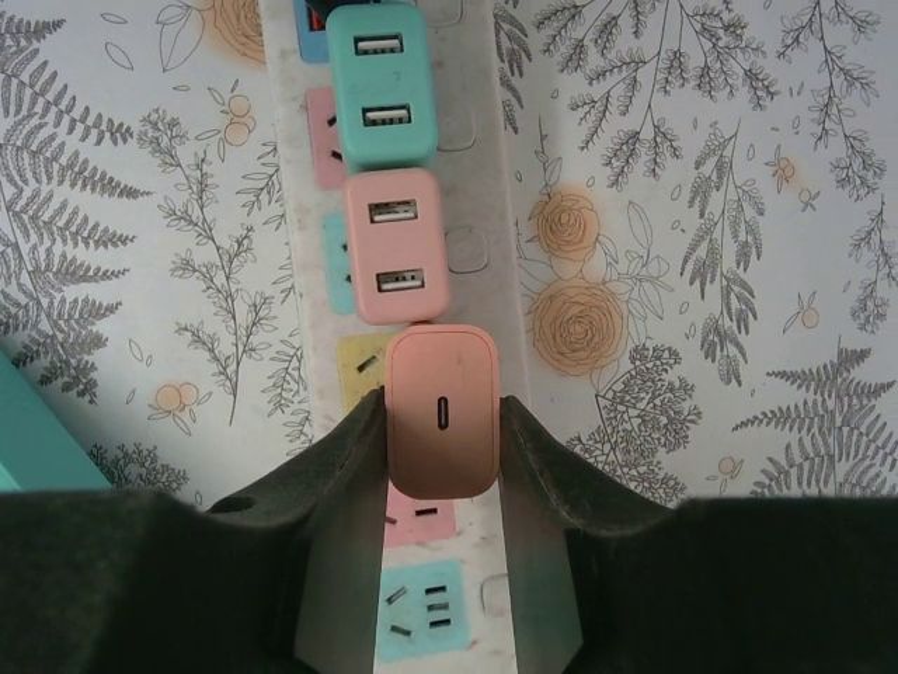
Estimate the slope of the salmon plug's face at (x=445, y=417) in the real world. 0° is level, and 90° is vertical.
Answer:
3°
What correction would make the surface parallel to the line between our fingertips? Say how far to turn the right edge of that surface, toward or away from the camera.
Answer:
turn it 4° toward the camera
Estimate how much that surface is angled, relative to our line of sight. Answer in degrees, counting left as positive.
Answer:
-3
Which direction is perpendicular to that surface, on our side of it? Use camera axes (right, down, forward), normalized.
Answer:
(0.06, 0.04, -1.00)
